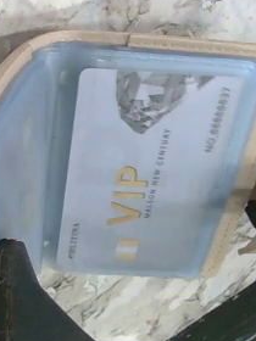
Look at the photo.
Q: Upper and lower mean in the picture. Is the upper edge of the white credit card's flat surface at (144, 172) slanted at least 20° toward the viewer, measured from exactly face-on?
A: yes
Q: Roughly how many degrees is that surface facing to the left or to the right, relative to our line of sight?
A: 13° to the right
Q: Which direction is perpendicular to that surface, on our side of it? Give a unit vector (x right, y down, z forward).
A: x=0.17, y=0.54, z=-0.82
